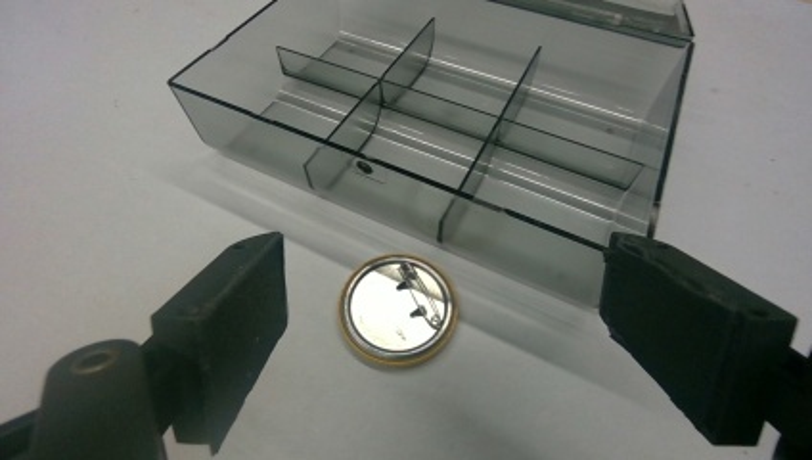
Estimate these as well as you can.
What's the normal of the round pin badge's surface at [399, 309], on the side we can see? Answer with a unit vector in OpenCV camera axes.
(0.00, -0.55, -0.84)

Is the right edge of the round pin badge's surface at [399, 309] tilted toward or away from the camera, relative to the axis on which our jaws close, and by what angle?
Toward by 1 degree

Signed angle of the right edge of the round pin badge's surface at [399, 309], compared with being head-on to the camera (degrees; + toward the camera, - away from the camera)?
1

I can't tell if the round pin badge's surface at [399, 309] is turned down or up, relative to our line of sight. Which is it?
Up

